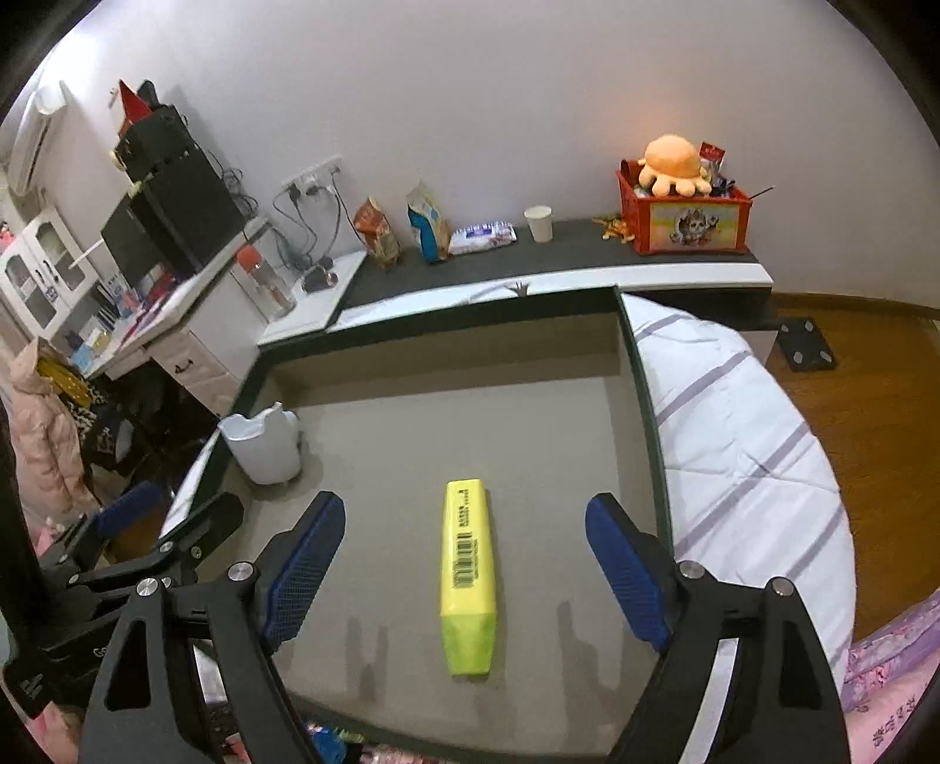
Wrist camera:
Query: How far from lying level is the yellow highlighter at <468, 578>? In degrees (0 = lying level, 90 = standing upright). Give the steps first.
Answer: Ends: upper <466, 479>; lower <469, 675>
Axis, lower to upper (right, down, forward): (-0.02, -0.73, 0.68)
Up: (-0.28, -0.63, -0.73)
Result: 2°.
